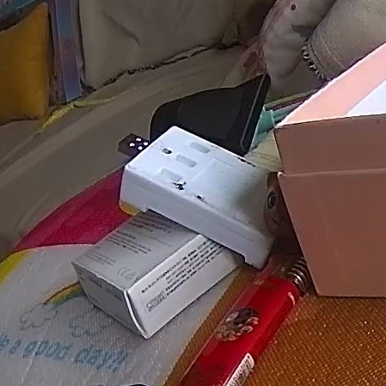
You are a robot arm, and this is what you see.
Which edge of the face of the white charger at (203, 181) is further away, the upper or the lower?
upper
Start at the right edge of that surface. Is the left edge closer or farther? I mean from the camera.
closer
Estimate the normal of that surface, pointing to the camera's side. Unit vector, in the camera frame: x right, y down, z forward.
(0.20, -0.81, -0.55)
